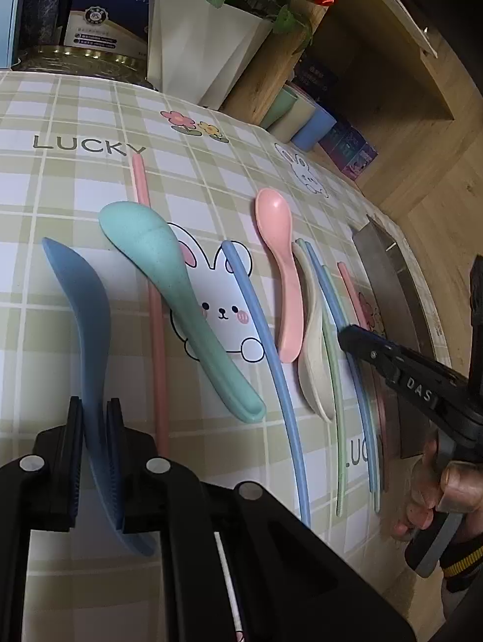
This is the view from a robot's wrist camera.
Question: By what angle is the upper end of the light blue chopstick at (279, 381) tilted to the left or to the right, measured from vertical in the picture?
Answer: 16 deg left

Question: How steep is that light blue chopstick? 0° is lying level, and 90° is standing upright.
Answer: 1 deg

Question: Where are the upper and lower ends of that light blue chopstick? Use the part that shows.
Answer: (225, 240) and (306, 528)

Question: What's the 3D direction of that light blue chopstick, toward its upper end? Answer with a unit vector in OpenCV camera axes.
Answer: [-0.35, -0.91, 0.21]

